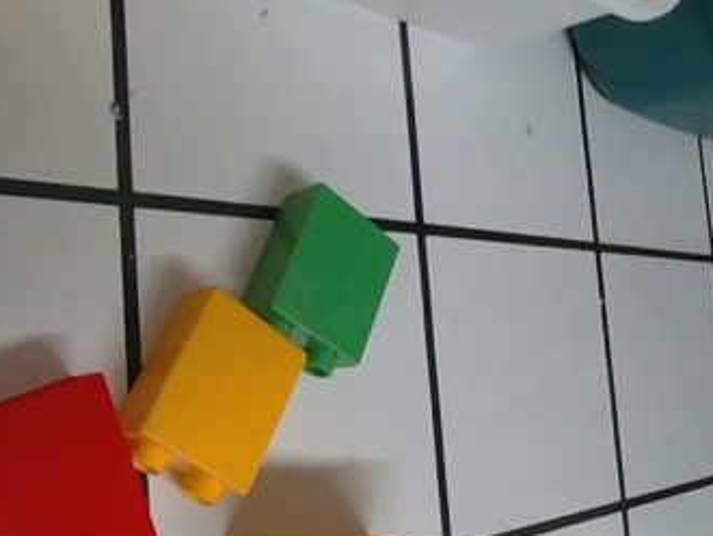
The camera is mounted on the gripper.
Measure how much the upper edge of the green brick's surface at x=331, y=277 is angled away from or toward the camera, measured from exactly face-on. 10° away.
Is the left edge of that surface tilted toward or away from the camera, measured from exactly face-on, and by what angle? 40° toward.
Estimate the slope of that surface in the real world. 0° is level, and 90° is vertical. 1°.
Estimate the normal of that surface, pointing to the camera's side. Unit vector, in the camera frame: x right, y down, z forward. x=0.66, y=-0.14, z=-0.73
